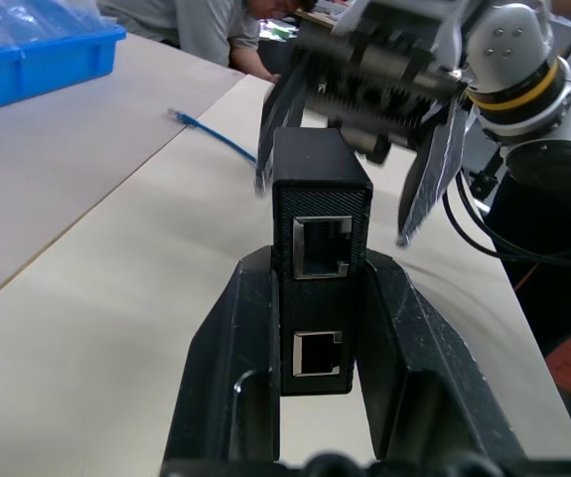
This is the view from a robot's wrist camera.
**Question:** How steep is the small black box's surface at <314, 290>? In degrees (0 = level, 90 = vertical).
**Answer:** 70°

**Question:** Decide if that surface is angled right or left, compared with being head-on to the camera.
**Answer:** right

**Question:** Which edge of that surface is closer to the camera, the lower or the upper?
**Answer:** upper

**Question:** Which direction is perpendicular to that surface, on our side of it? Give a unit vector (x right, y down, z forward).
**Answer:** x=0.07, y=0.30, z=-0.95

